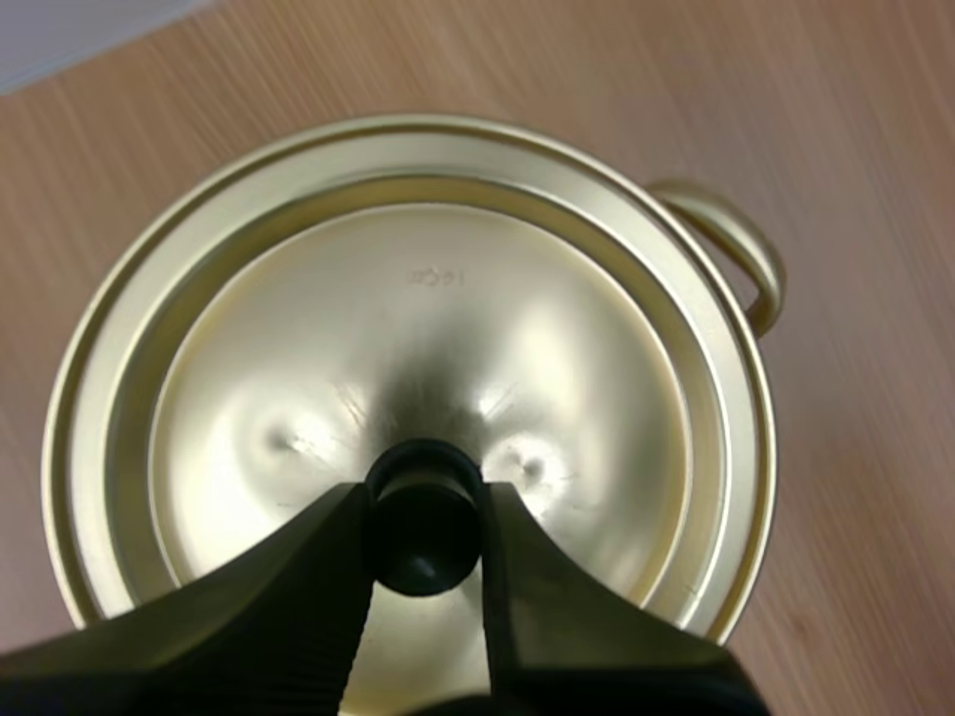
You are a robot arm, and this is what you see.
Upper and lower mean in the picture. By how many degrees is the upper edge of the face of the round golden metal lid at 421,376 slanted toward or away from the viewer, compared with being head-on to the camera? Toward by 5 deg
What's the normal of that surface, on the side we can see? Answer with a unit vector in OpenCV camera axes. x=0.03, y=0.06, z=-1.00
